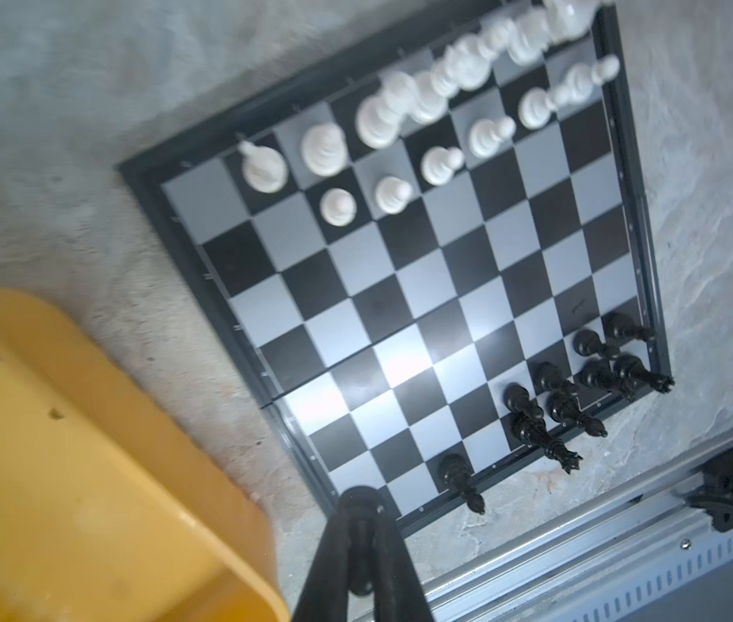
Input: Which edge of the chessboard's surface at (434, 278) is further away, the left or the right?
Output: right
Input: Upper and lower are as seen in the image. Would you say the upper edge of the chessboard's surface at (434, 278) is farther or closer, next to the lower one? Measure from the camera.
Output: closer
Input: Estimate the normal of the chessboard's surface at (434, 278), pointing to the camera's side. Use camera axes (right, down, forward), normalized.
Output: (0.22, 0.21, -0.95)
